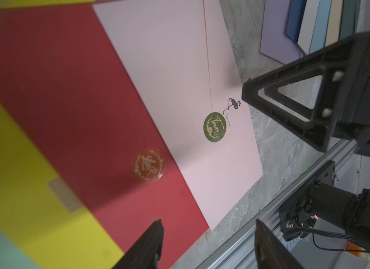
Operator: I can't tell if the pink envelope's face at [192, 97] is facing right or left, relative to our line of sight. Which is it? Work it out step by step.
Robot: Normal (right, down, forward): (0.39, 0.15, -0.91)
Result: Right.
